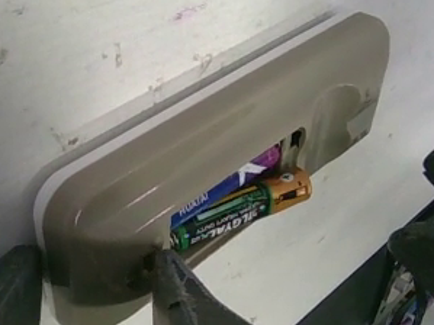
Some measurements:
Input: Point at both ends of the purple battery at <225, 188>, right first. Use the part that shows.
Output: <283, 151> and <168, 224>
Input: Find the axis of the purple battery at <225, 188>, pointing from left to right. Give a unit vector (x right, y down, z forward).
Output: [0.66, -0.40, 0.64]
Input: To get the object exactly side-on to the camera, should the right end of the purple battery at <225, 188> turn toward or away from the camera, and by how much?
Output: Turn it 40 deg toward the camera
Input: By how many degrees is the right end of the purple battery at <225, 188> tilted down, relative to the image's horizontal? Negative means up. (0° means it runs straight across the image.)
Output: -32
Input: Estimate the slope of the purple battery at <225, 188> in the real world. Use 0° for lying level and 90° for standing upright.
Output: 1 deg
